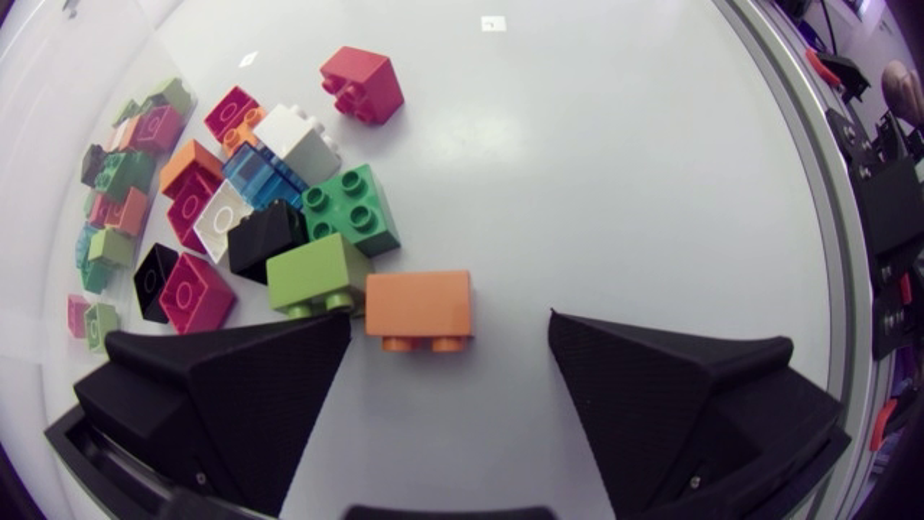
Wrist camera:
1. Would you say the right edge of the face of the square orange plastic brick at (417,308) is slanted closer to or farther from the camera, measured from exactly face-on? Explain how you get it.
Normal (right, down, forward): [-0.08, -0.25, -0.96]
Result: Closer.
